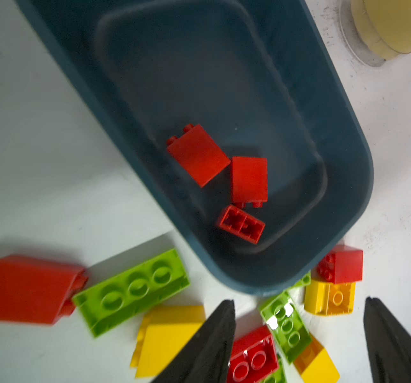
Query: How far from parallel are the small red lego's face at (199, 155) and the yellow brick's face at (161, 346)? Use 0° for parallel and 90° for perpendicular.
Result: 2 deg
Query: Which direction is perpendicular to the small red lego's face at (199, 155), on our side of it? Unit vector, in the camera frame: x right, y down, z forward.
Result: [0.07, -0.04, -1.00]
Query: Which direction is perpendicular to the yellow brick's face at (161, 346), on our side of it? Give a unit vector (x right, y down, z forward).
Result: [0.06, -0.01, -1.00]
